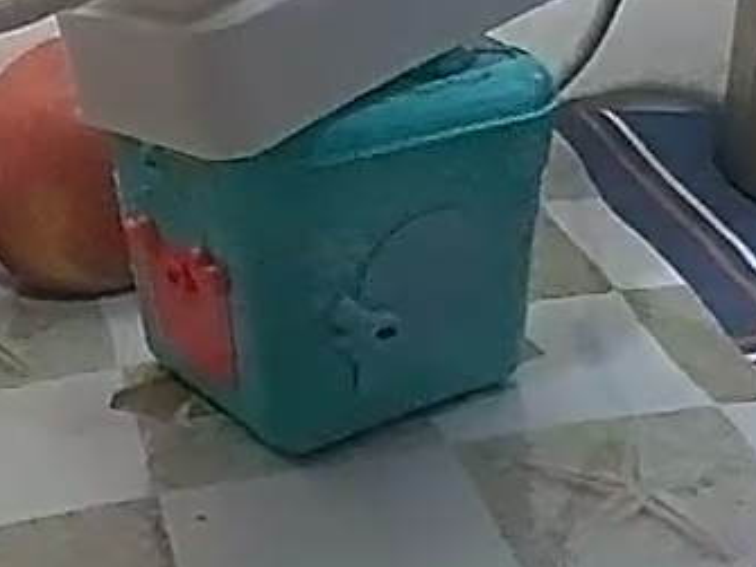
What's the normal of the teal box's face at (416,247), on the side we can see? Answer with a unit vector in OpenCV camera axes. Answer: (0.57, 0.43, -0.70)
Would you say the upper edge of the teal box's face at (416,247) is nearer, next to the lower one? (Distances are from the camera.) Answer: Yes.
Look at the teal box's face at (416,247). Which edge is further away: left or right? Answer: The right edge.
